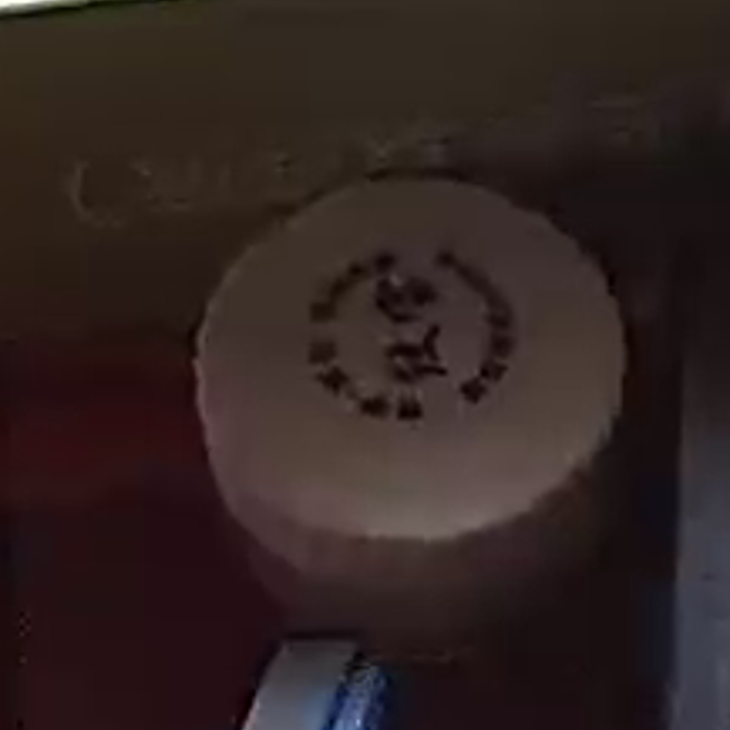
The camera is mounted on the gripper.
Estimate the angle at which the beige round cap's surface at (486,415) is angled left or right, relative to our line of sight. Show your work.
Normal (right, down, forward): [-0.10, -0.51, -0.86]
Result: 4 deg left

